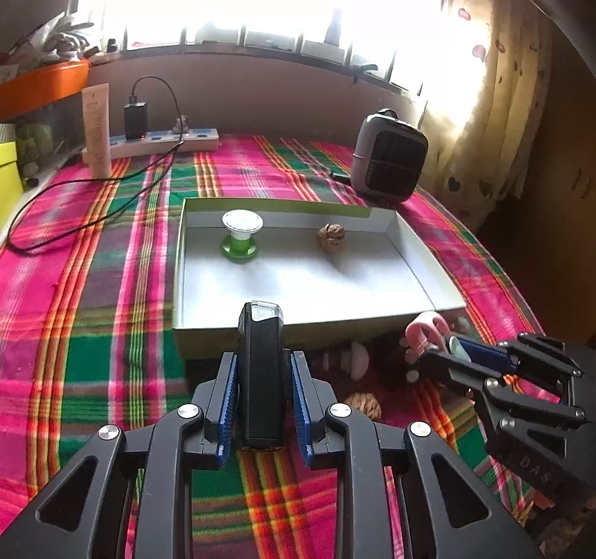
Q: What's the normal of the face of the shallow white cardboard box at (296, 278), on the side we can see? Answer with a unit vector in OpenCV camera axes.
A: (0.24, -0.68, -0.69)
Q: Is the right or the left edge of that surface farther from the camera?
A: right
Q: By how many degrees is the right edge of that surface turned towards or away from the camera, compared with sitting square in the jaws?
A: away by 7 degrees
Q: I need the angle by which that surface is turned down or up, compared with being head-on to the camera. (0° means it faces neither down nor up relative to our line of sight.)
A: up by 45 degrees
